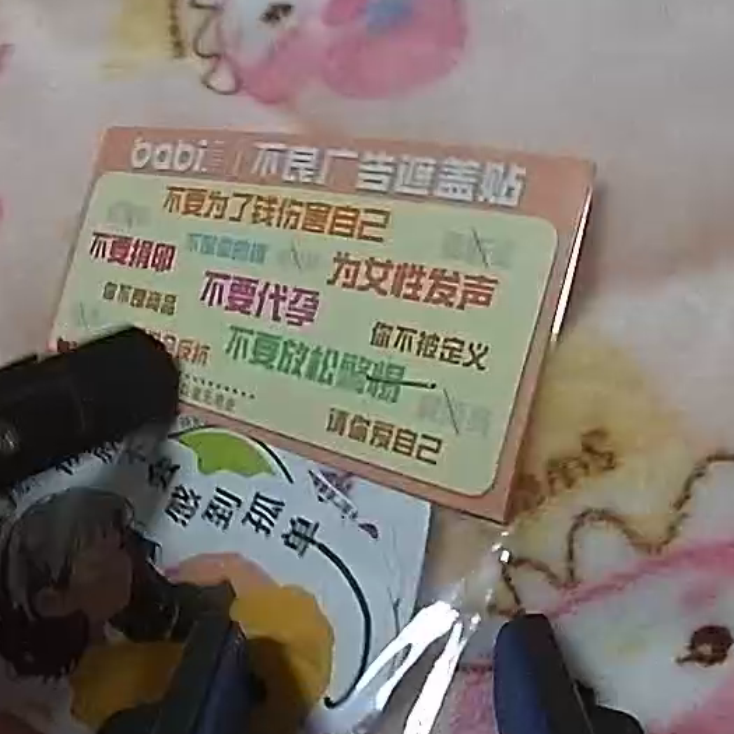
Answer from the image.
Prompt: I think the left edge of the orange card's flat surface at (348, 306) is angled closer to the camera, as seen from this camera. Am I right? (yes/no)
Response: No

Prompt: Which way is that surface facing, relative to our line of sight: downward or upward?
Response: Up

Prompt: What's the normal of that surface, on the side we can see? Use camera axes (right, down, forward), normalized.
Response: [-0.40, -0.34, -0.85]

